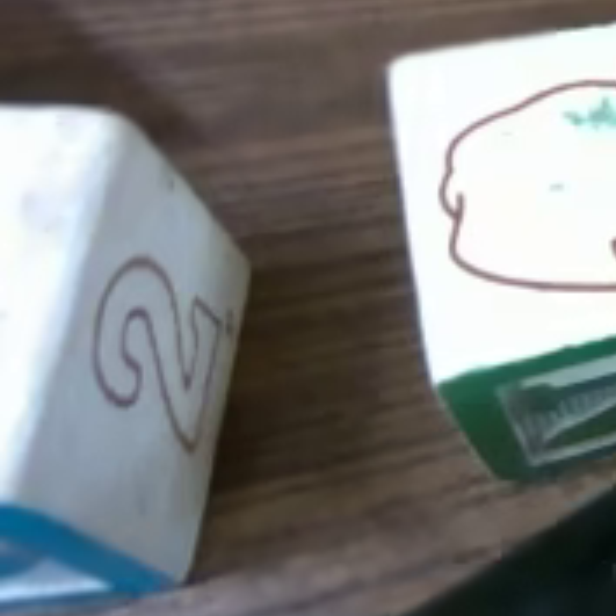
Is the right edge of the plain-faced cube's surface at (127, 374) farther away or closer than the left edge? Farther away
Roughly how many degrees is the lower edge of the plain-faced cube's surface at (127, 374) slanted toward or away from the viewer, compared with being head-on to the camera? 3° toward
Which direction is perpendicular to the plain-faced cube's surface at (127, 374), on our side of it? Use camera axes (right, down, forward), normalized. (0.93, -0.04, -0.37)
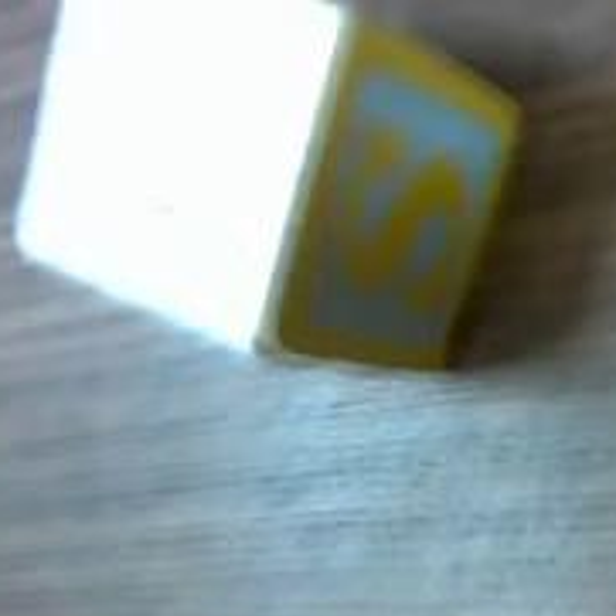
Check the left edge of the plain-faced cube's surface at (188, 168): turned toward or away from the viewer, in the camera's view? Away
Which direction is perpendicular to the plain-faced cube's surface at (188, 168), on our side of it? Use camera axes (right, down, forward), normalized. (-0.63, -0.10, -0.77)
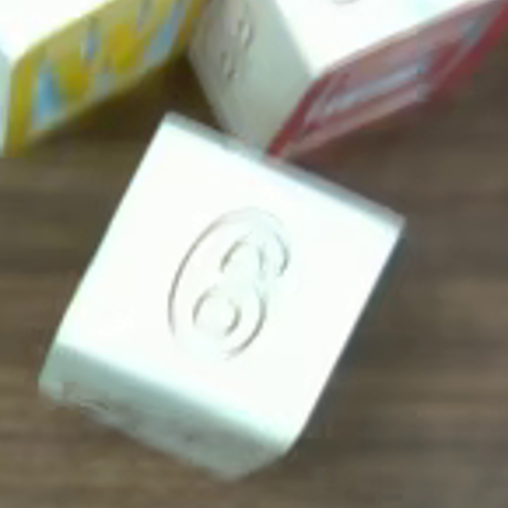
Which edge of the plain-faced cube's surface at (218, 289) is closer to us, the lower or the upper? Lower
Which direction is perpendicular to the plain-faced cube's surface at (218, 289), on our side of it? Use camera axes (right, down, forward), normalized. (0.22, -0.28, -0.93)
